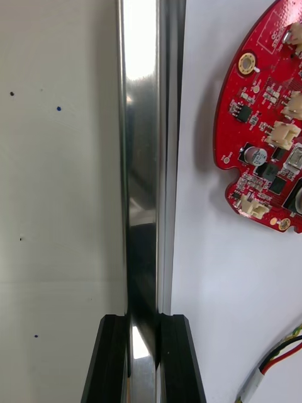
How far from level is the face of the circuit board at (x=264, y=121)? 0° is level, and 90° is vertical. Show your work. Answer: Normal (right, down, forward): x=0.13, y=0.32, z=-0.94
Up: x=0.09, y=0.31, z=-0.94
Result: 2 deg
